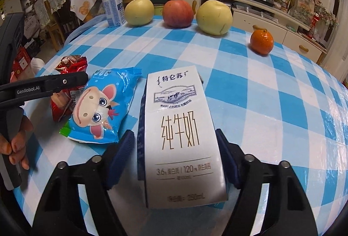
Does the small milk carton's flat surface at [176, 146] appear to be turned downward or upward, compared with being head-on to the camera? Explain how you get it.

Normal (right, down, forward): [-0.15, -0.48, -0.86]
Result: up

